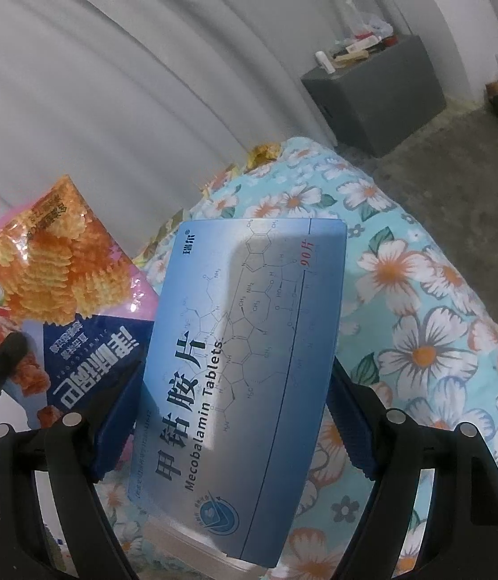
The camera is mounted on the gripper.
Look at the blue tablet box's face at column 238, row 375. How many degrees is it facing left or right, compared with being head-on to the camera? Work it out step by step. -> Normal (right, down, forward): [-0.33, -0.32, -0.89]
Result: Left by 21°
